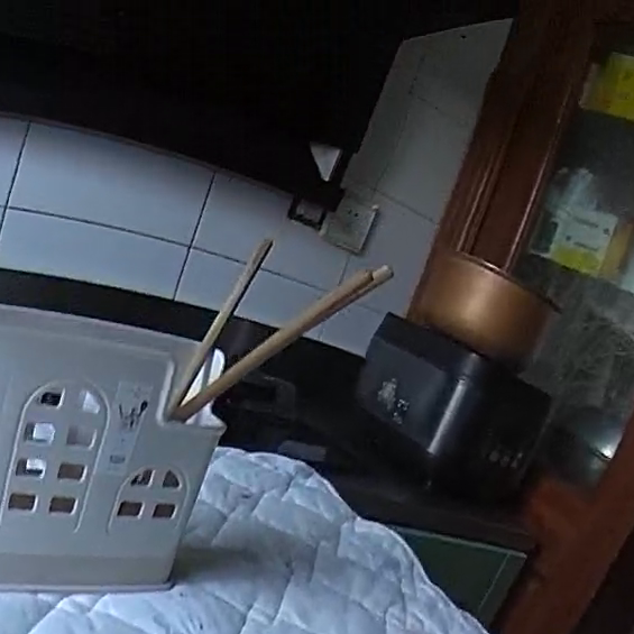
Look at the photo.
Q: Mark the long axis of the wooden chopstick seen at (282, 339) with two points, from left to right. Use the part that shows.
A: (177, 418) and (389, 265)
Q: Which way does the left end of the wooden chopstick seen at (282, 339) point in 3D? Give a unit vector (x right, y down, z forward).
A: (-0.78, 0.59, 0.23)
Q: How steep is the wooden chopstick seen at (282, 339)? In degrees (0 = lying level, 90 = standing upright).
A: 56 degrees.
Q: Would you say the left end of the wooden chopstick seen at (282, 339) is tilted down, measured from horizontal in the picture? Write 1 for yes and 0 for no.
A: 1
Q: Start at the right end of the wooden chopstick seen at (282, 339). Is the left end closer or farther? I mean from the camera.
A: Farther.
